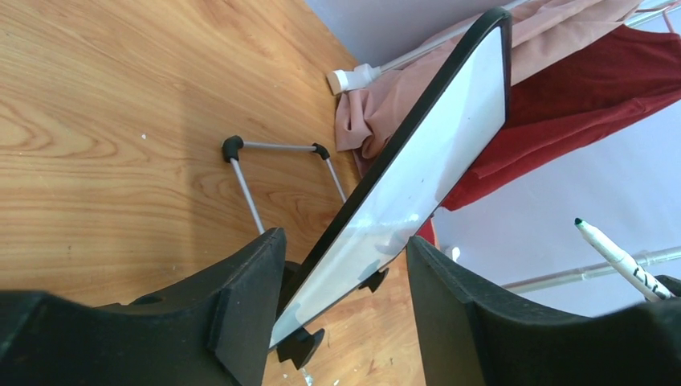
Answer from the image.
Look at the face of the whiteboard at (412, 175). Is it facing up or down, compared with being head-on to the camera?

down

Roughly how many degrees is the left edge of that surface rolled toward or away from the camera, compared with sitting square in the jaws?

47° toward

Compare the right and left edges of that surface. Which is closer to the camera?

left

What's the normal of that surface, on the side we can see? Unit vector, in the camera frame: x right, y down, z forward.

x=0.71, y=0.62, z=-0.32

